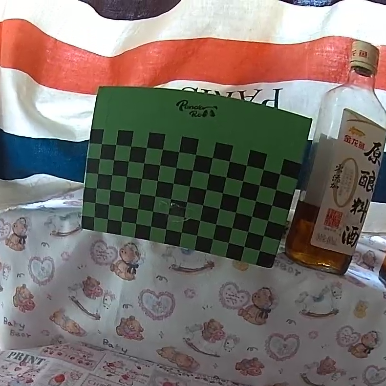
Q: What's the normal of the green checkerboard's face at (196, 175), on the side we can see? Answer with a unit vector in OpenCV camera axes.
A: x=-0.15, y=0.12, z=-0.98
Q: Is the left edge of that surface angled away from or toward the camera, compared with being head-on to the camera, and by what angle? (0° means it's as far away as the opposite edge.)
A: away by 8°
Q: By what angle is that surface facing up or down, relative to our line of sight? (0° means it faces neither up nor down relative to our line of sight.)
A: down by 3°
